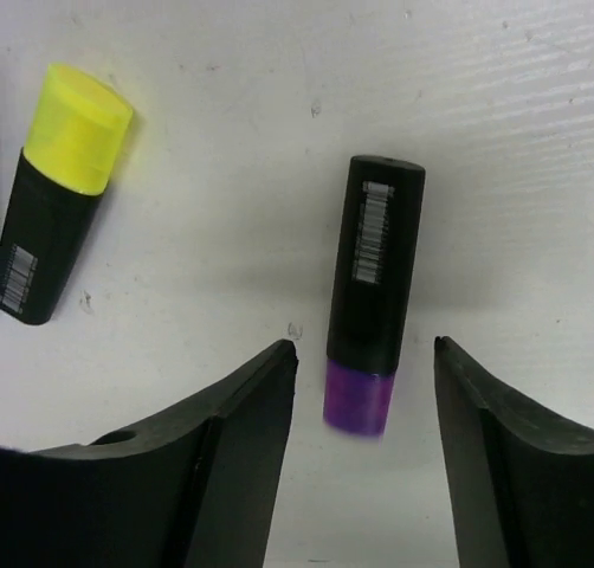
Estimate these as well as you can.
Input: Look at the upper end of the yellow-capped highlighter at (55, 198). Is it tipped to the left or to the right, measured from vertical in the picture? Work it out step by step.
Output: Ends: upper (89, 74); lower (22, 322)
Result: right
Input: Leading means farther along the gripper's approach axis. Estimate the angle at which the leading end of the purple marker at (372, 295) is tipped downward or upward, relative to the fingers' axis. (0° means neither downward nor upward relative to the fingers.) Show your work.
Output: Ends: upper (388, 158); lower (355, 434)
Axis, lower to upper (right, down, forward): (0.05, -0.93, -0.38)
Fingers: (0.11, -0.76, 0.64)
Result: up by 62 degrees
